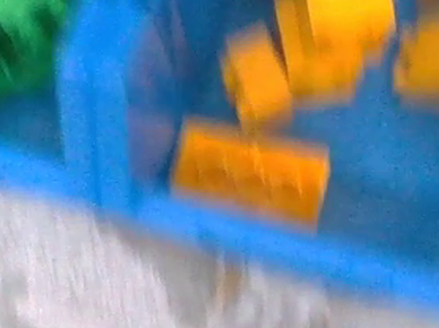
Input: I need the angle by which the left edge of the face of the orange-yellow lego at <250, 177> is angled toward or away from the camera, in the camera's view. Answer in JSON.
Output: {"direction": "none", "degrees": 0}
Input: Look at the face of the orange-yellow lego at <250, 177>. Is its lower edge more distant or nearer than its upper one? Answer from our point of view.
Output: nearer
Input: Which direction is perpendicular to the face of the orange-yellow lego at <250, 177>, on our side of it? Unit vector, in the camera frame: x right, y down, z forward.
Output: x=-0.05, y=-0.22, z=-0.97
